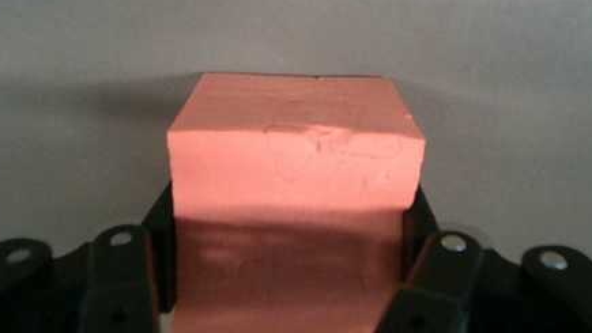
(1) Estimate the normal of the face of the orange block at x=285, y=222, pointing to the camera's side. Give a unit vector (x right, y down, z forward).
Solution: x=0.01, y=0.47, z=-0.88
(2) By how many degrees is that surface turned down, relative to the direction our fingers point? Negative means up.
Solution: 7
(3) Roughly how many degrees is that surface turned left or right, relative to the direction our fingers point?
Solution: 4 degrees right
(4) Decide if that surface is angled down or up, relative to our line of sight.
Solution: Down
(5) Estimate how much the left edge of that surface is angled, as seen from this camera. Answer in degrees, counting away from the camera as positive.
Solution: 0
